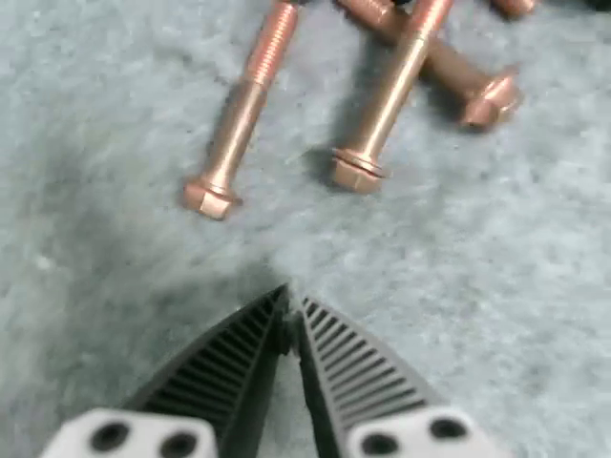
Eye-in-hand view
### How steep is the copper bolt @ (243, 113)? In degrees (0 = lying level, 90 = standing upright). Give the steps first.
Ends: upper (288, 0); lower (203, 214)
Axis, lower to upper (right, down, forward): [0.37, -0.93, -0.01]
Up: [-0.17, -0.07, -0.98]
Result: 0°.

